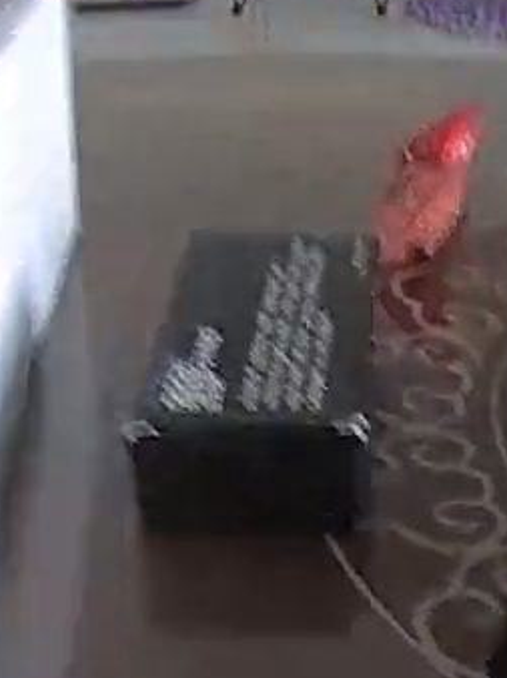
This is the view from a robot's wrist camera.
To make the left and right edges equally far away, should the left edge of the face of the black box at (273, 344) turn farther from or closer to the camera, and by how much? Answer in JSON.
{"turn": "closer", "degrees": 3}
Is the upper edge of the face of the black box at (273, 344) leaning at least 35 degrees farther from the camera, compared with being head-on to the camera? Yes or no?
Yes.
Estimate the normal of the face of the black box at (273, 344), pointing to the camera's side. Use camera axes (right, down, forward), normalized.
x=-0.03, y=-0.86, z=-0.51
